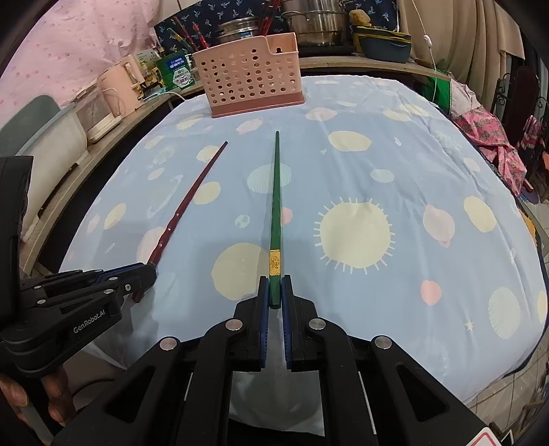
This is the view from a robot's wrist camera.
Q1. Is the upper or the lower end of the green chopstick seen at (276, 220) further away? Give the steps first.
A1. Ends: lower (274, 309); upper (277, 131)
Axis, upper to lower (right, down, forward): (-0.02, 0.73, -0.69)
Result: upper

